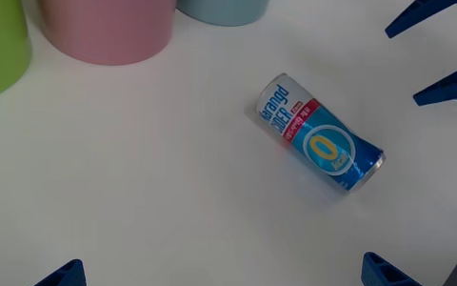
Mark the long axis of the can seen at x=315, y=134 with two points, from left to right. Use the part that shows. x=265, y=89 and x=367, y=180
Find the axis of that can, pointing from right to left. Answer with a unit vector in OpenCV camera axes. [-0.72, -0.67, 0.18]
